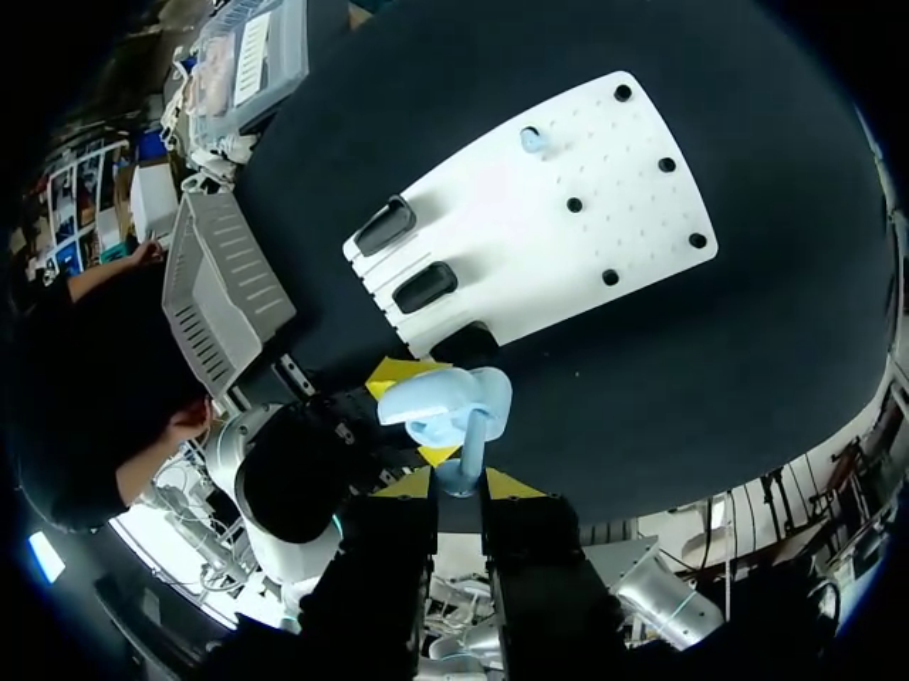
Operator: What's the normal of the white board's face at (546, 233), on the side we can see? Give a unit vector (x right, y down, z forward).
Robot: (-0.33, 0.47, -0.82)
